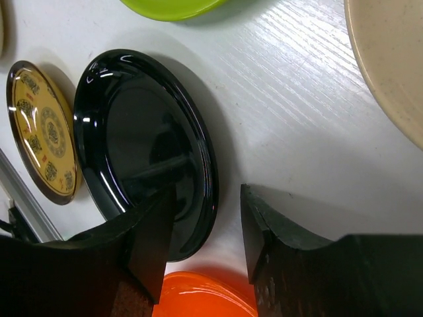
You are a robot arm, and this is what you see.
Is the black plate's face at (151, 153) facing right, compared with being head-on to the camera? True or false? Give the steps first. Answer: Normal (right, down, forward): x=-0.62, y=0.24, z=-0.75
Result: False.
